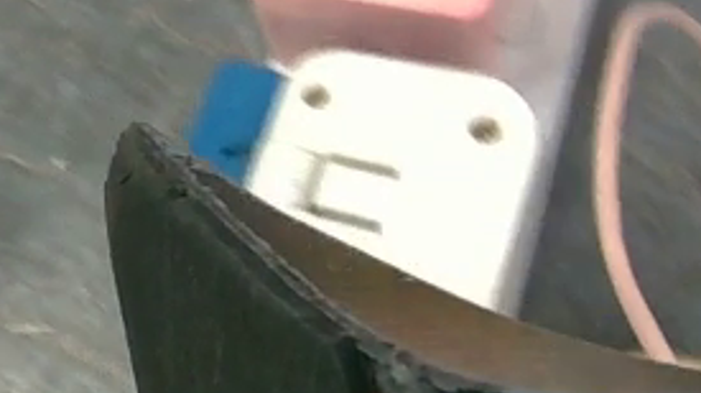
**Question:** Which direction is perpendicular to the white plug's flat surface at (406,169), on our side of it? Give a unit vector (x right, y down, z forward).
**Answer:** (-0.22, -0.33, -0.92)

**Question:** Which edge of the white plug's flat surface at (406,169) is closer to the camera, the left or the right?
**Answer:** the right edge

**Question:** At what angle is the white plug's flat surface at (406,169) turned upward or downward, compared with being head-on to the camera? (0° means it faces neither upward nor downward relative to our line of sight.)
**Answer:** upward by 21°

